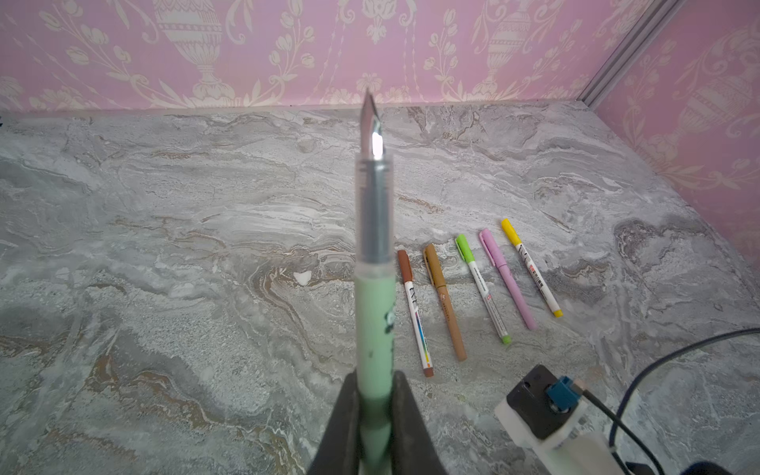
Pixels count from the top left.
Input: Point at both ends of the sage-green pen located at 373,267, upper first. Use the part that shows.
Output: 371,90 and 377,474
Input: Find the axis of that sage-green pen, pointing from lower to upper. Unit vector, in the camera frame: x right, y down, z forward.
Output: x=-0.01, y=-0.98, z=-0.20
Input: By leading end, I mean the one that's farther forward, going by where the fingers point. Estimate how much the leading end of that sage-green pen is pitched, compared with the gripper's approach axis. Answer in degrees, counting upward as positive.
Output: 74
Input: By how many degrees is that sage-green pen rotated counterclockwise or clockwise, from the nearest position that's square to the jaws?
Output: 1° CCW
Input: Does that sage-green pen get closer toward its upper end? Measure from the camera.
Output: yes
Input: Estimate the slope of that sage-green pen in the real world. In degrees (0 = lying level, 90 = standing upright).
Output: 44°
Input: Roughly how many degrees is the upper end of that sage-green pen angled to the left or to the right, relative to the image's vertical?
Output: 1° left
